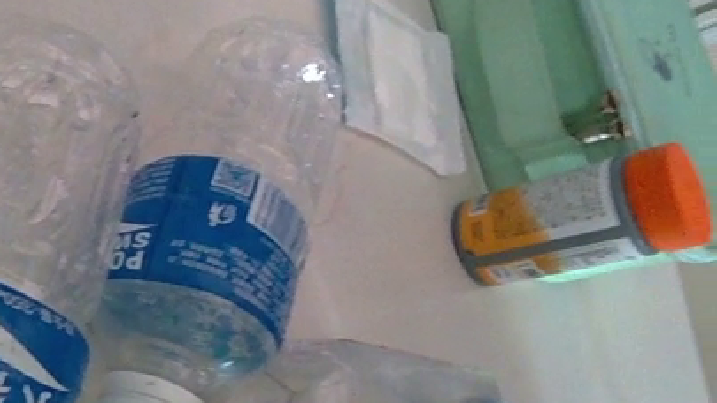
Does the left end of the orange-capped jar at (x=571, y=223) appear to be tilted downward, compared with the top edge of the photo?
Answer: yes
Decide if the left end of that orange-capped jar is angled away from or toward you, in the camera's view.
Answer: away
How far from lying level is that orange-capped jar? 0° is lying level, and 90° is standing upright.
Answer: 87 degrees
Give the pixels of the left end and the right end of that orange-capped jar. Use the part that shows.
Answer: (x=458, y=256) and (x=704, y=185)
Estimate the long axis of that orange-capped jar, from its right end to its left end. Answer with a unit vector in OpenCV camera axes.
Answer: (-0.79, 0.32, 0.52)
